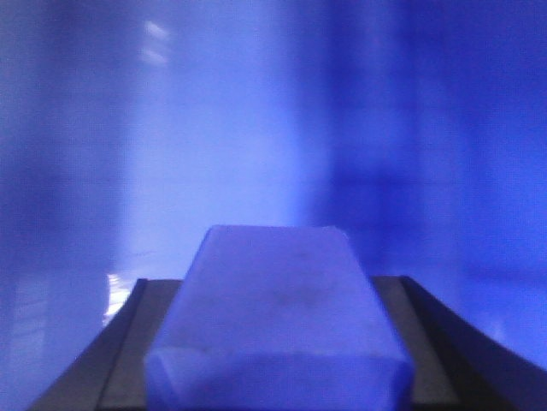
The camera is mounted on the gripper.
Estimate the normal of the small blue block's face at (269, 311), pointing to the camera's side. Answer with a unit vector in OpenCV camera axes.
(0.00, -0.92, -0.39)

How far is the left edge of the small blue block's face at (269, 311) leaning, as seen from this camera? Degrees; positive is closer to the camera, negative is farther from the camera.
0

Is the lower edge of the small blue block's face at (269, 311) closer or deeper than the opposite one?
Closer

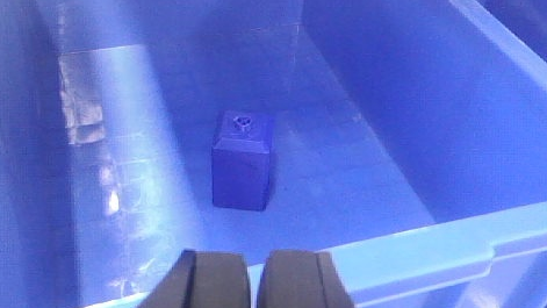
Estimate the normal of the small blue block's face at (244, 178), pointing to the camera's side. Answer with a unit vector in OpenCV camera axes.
(-0.10, 0.68, -0.72)

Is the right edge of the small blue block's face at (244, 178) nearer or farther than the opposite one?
Nearer

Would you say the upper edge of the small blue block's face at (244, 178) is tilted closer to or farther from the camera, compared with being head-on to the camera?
Closer

